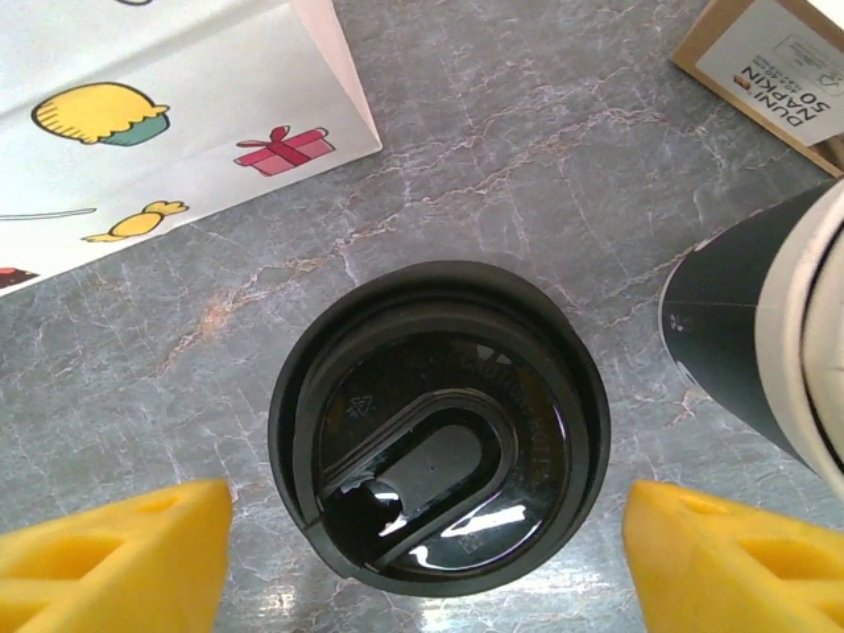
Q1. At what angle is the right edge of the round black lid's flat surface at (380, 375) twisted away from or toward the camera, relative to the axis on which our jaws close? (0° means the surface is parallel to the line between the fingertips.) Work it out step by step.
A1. Normal (right, down, forward): [-0.03, 0.18, -0.98]
Line between the fingertips: [1.00, 0.00, -0.01]
Result: 1 degree toward the camera

